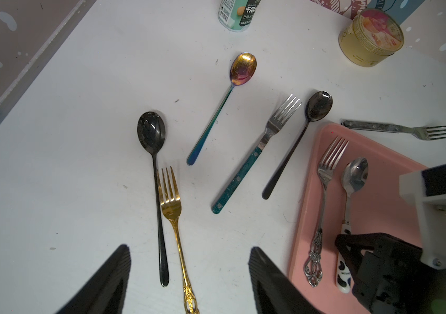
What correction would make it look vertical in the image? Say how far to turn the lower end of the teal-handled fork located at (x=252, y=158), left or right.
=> Turn it right by 35 deg.
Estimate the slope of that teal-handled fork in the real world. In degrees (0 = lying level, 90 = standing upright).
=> 3 deg.
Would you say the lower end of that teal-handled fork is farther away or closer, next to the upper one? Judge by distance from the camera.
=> Closer.
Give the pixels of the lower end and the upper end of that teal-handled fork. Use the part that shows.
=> (x=214, y=213) and (x=295, y=95)
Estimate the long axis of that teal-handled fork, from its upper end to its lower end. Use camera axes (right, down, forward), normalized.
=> [-0.57, 0.70, -0.44]
